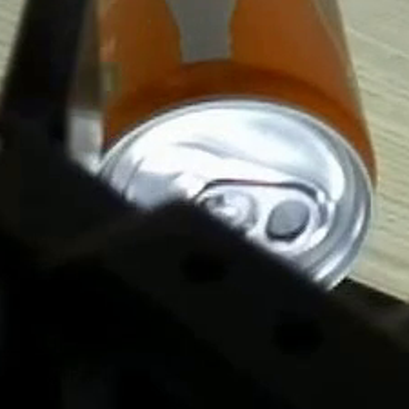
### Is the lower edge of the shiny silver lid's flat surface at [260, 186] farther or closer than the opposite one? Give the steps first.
Normal (right, down, forward): x=0.06, y=0.66, z=-0.75
Result: farther

